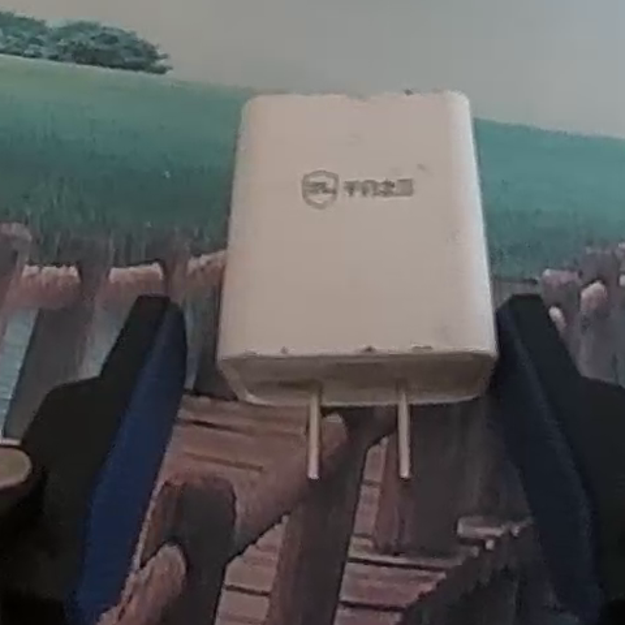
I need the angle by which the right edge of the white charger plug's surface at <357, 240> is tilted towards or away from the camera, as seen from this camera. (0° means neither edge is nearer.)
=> Towards the camera by 1°.
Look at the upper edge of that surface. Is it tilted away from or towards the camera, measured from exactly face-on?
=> Away from the camera.
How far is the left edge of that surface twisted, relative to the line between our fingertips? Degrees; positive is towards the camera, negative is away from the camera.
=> -2
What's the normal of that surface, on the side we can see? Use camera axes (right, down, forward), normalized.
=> [-0.06, -0.37, -0.93]
